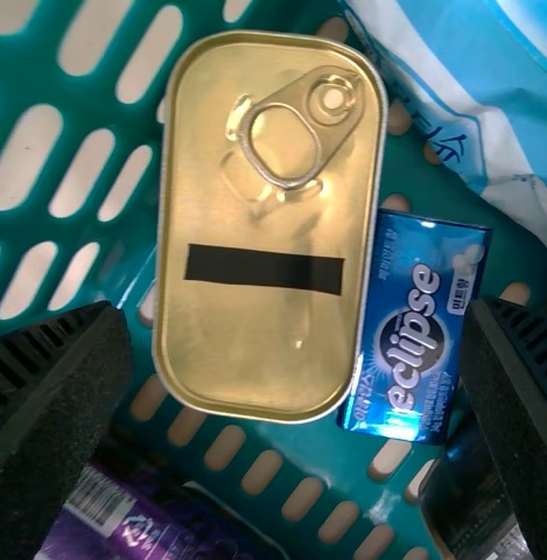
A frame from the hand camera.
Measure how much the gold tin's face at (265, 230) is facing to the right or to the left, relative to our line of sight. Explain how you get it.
Normal (right, down, forward): (-0.14, 0.14, -0.98)
Result: 9° to the left.

